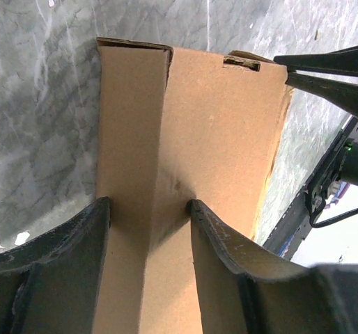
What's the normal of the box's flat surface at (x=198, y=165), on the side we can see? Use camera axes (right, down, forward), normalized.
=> (0.70, 0.31, -0.64)
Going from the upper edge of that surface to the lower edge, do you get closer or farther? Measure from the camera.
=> Farther.
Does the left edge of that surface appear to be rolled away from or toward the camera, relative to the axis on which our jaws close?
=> Toward.
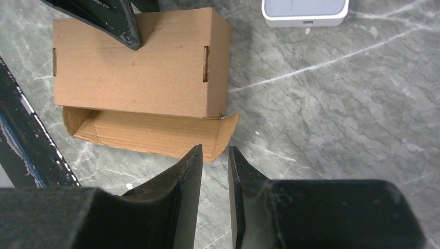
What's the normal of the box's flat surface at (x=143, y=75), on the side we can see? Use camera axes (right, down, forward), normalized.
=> (-0.31, 0.10, -0.94)
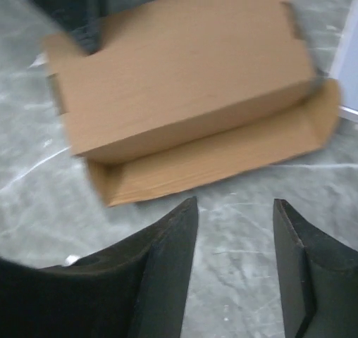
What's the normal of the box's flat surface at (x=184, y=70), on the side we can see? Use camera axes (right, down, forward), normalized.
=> (-0.20, -0.05, -0.98)
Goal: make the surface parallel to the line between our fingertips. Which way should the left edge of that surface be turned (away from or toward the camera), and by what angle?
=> Turn it away from the camera by 2 deg.
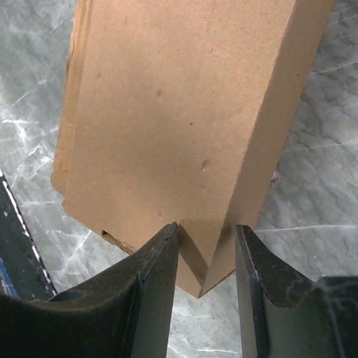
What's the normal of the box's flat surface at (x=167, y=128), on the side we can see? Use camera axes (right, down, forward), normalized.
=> (-0.58, 0.14, -0.80)
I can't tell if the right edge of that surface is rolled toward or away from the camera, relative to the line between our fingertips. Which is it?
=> Toward.
